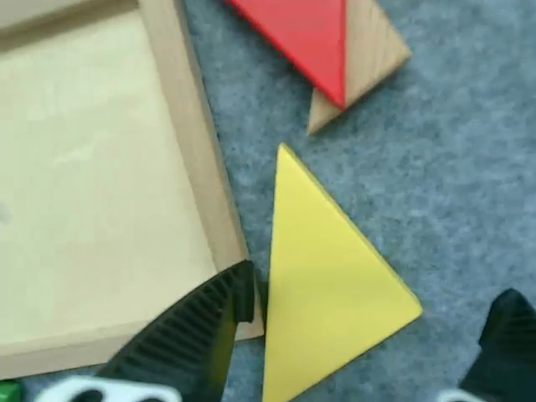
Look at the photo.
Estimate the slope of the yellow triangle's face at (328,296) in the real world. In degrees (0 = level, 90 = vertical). 2°
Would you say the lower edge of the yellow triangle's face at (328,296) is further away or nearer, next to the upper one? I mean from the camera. further away
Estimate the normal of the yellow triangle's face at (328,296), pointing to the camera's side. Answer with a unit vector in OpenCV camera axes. x=-0.16, y=0.23, z=-0.96
